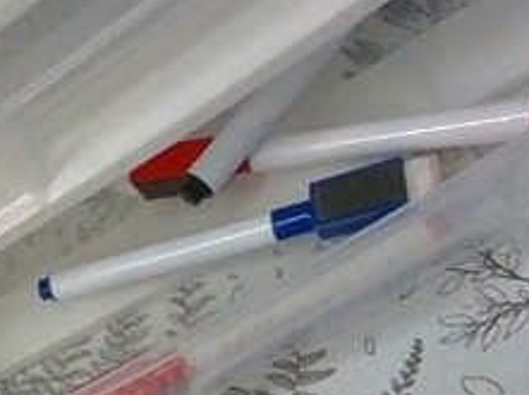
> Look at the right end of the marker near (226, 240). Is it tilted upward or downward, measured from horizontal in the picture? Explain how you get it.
Ends: right (440, 176); left (39, 296)
Result: Upward
